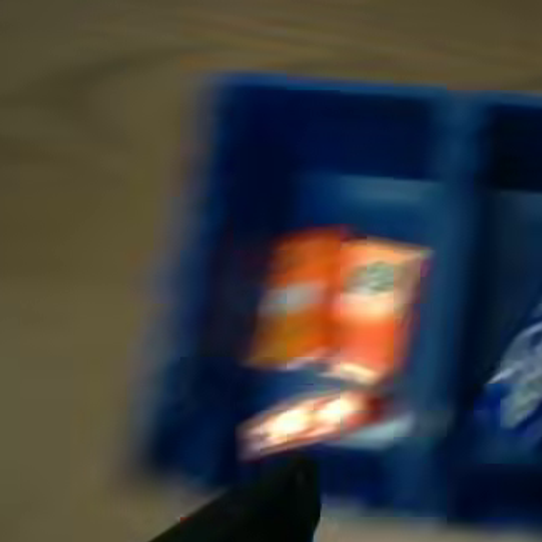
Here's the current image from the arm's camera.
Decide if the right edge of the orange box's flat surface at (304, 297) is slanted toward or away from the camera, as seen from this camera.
Toward the camera
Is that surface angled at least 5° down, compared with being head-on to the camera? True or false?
False
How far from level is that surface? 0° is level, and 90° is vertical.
7°
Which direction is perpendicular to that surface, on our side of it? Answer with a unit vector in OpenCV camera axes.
x=-0.52, y=-0.28, z=-0.81
